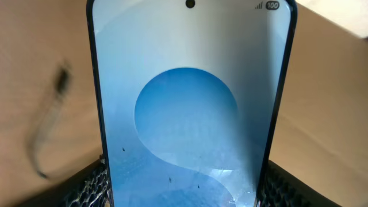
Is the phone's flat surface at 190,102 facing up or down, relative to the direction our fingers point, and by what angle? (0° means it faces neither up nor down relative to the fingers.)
Up by 8°
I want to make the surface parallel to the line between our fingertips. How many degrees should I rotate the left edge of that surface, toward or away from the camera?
Turn it toward the camera by 2°
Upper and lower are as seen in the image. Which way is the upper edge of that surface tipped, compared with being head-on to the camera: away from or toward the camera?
Toward the camera
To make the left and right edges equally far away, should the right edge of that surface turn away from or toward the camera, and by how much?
0°
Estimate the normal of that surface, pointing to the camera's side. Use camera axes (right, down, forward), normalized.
(-0.04, 0.31, -0.95)
